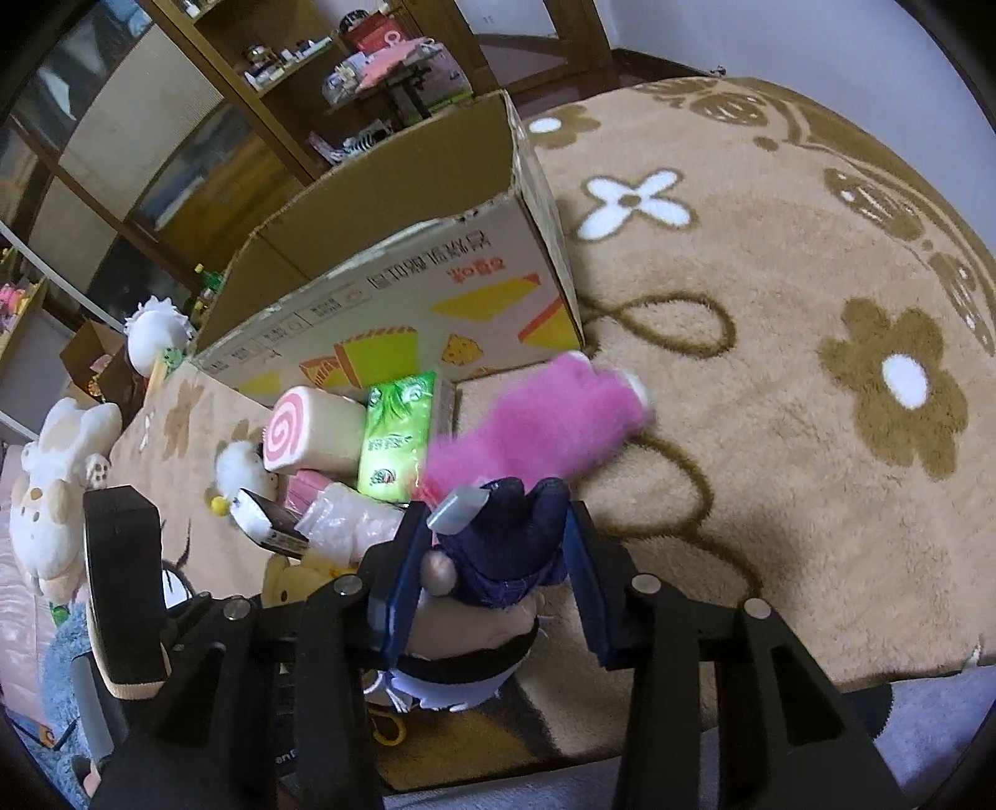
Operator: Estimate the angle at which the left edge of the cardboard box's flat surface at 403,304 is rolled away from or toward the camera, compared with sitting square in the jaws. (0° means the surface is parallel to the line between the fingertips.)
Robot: Toward by 2 degrees
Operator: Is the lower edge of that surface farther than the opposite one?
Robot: Yep
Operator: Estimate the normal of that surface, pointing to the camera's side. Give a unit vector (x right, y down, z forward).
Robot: [0.04, 0.90, -0.44]
